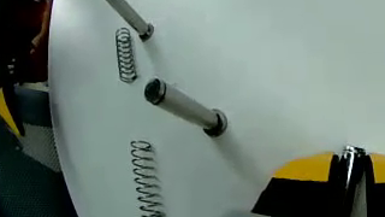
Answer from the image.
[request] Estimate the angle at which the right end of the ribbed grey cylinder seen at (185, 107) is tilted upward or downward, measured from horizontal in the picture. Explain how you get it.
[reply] Ends: right (225, 128); left (146, 84)
Result: 29 deg down
